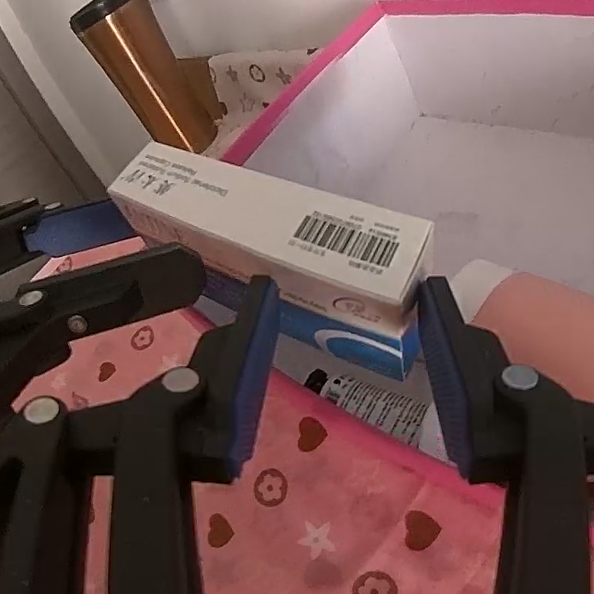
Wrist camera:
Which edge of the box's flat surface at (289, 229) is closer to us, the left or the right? Right.
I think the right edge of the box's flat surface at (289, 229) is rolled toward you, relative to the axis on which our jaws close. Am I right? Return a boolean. True
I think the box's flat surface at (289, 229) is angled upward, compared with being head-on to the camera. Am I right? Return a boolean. True
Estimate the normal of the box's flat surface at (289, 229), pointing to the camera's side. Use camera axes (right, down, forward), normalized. (-0.25, -0.43, -0.87)
